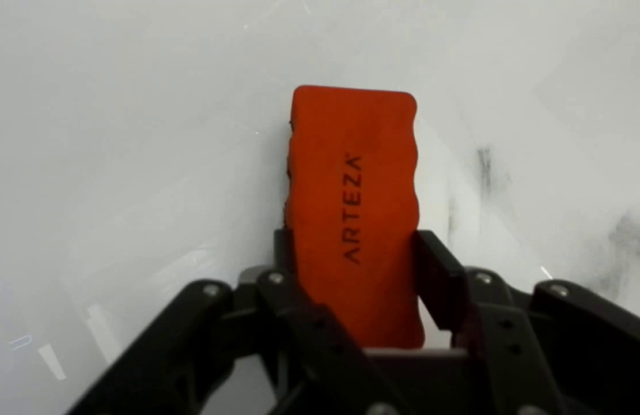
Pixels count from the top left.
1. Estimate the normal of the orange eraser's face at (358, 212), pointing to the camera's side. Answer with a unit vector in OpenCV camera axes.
(0.17, -0.23, -0.96)
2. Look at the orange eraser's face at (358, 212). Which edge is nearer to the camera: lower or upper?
the lower edge
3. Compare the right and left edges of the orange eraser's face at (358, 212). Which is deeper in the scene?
the right edge
